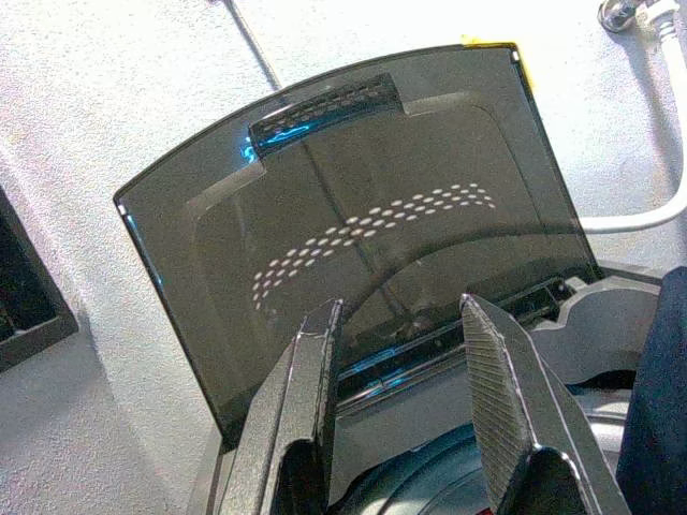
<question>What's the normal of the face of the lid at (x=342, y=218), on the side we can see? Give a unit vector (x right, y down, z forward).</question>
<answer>x=0.08, y=-0.02, z=-1.00</answer>
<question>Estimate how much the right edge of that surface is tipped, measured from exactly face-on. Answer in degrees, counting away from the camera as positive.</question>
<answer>5</answer>
